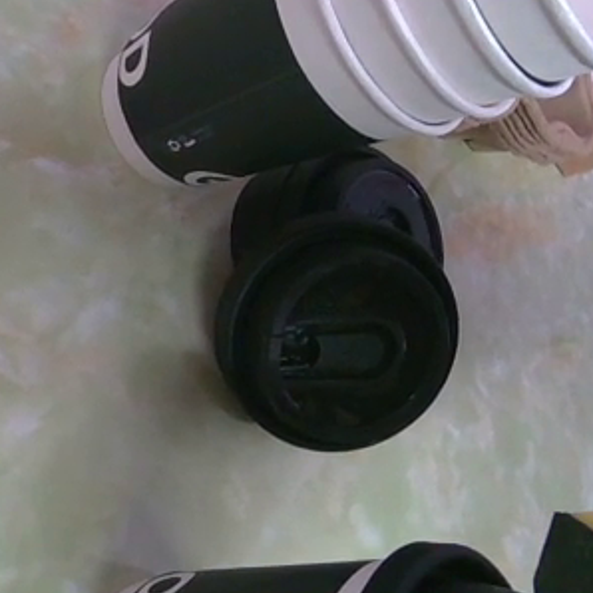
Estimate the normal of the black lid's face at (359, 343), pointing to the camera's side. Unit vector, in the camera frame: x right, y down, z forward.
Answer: x=0.32, y=0.23, z=-0.92
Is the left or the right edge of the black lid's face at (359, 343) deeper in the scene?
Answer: Right.
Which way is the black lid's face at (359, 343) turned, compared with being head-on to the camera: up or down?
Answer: Down.
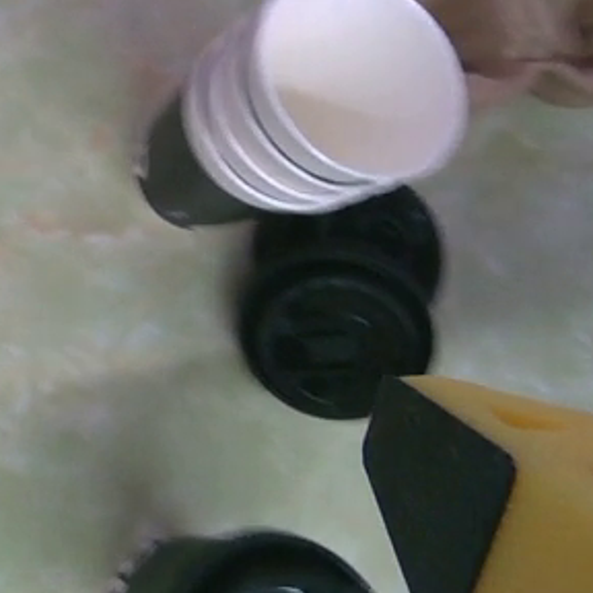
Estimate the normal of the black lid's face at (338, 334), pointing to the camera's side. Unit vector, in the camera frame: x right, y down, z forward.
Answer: x=0.08, y=0.32, z=-0.94
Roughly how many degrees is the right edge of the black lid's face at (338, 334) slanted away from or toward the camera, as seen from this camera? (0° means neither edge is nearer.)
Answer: 7° away.
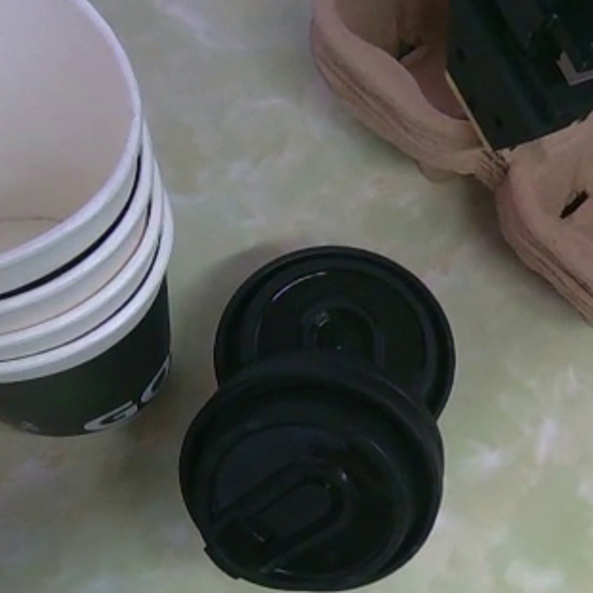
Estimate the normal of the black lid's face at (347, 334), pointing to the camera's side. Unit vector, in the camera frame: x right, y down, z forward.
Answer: x=-0.04, y=-0.38, z=-0.92
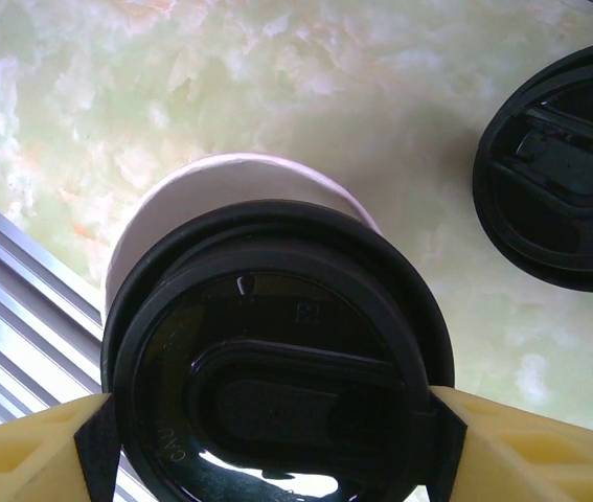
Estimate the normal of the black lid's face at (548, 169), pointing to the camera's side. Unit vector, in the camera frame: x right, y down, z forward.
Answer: x=-0.77, y=0.14, z=-0.63
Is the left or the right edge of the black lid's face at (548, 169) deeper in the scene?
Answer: Left.
